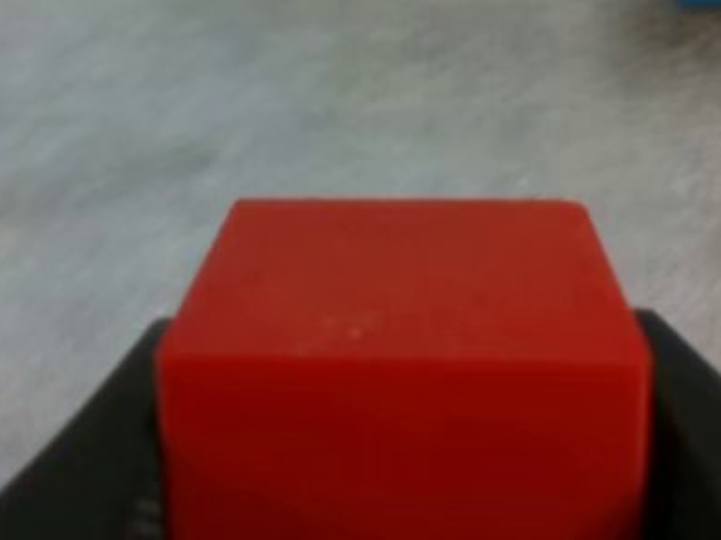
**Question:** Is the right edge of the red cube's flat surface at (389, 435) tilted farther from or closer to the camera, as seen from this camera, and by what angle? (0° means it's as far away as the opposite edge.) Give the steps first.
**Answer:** Normal (right, down, forward): (-0.04, 0.36, -0.93)
Result: closer by 1 deg

